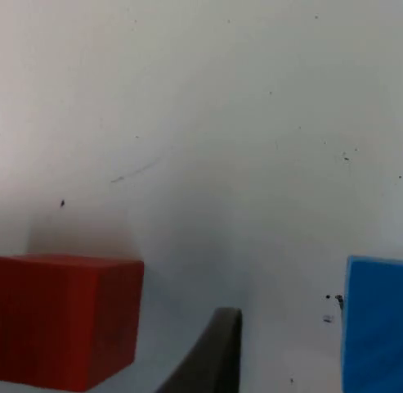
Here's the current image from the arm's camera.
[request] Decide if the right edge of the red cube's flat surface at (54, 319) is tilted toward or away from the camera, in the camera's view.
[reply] Toward.
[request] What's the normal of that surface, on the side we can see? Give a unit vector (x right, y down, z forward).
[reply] [-0.25, -0.14, -0.96]
